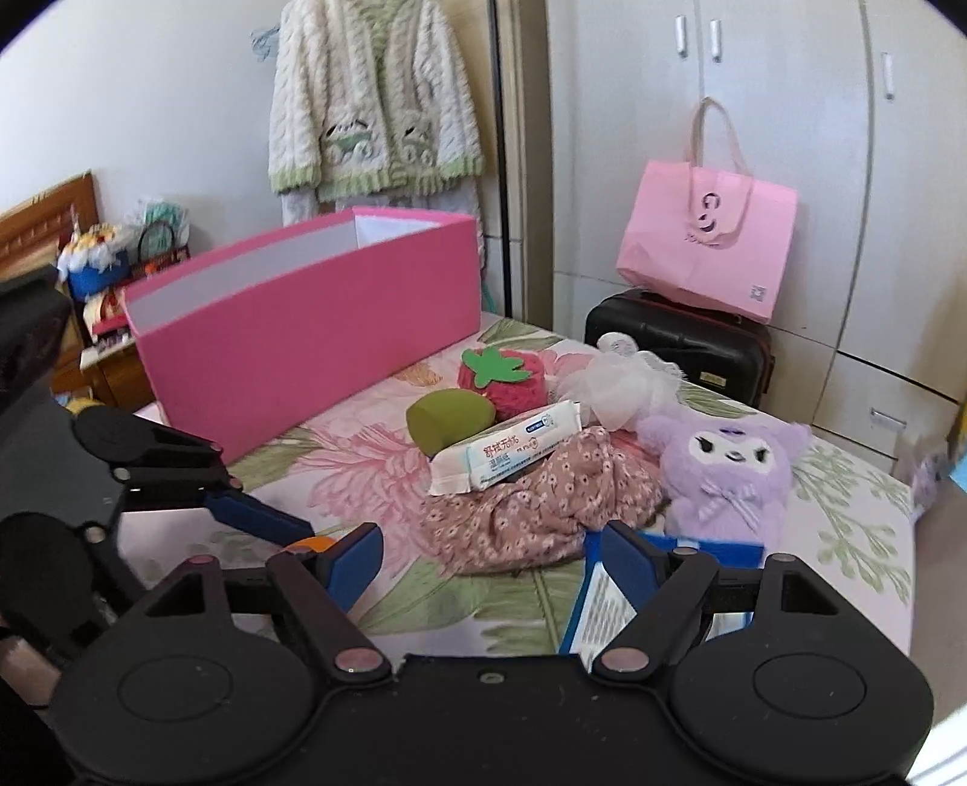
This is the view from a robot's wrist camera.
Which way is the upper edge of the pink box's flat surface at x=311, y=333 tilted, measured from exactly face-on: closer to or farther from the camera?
Closer

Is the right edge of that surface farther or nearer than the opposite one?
Farther

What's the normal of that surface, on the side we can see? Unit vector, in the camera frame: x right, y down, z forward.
(0.73, 0.35, -0.59)

